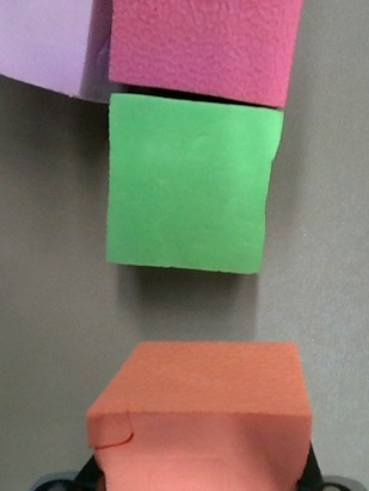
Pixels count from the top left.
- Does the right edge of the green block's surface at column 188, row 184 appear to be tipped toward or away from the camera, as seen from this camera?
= toward
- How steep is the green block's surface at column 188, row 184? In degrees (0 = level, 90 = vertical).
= 1°
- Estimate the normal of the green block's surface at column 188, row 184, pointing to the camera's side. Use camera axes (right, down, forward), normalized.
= [-0.15, 0.26, -0.95]
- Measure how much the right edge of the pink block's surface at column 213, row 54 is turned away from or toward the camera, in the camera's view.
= toward by 5°
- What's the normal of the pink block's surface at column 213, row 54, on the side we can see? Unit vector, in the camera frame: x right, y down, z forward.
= [-0.14, 0.25, -0.96]
